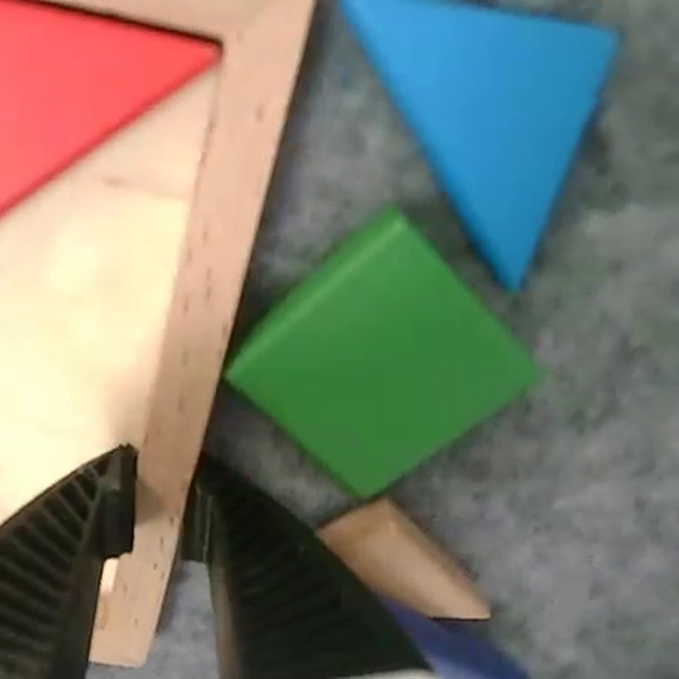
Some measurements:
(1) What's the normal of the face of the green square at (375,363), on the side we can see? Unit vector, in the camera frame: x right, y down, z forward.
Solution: x=0.16, y=0.44, z=-0.88
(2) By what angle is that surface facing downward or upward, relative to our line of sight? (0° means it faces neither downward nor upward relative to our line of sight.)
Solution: 29 deg downward.
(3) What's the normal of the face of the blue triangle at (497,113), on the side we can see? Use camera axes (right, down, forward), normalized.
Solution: x=0.13, y=0.48, z=-0.87
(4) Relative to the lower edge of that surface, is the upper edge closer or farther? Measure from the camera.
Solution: Closer.
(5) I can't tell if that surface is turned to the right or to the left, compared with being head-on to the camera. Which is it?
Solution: To the right.
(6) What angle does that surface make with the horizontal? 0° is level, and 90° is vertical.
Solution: 3 deg.
